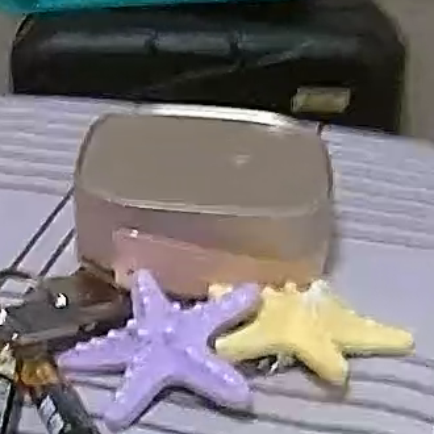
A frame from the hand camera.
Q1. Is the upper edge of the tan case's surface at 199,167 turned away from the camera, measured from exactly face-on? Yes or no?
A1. yes

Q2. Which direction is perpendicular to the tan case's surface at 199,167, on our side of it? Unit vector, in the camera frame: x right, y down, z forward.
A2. [0.07, -0.86, -0.50]

